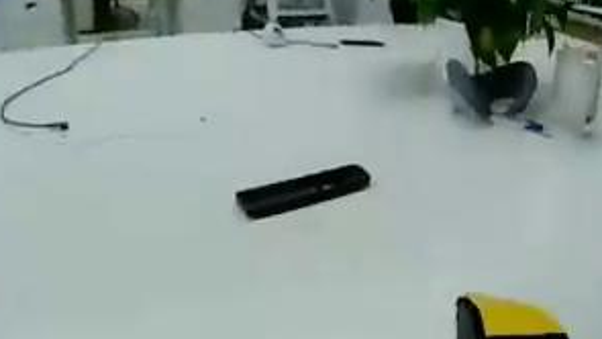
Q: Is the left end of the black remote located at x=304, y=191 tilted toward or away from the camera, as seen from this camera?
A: toward
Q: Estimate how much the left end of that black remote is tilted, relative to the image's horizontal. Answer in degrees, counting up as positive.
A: -14
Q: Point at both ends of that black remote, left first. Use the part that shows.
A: x=237, y=207 and x=369, y=173
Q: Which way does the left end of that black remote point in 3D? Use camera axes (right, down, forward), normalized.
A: (-0.89, 0.20, -0.42)
